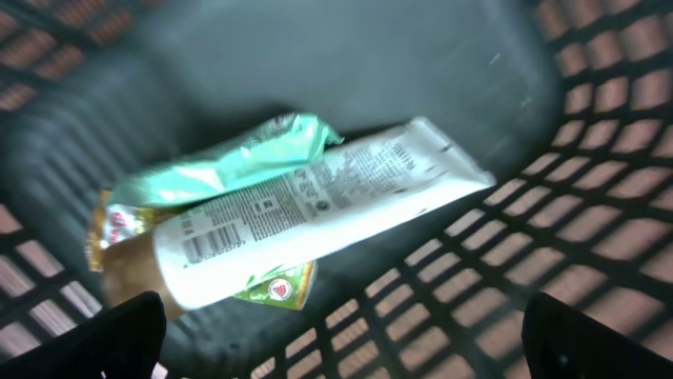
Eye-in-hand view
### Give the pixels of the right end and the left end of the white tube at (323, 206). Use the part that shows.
(477, 141) and (161, 273)

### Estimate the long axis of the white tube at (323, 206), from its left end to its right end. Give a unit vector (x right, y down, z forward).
x=0.88, y=-0.36, z=0.31

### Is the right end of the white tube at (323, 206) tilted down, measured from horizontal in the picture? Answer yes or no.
no

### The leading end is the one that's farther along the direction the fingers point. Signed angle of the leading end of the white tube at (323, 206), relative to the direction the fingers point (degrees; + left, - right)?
-63

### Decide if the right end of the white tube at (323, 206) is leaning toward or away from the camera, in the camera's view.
away

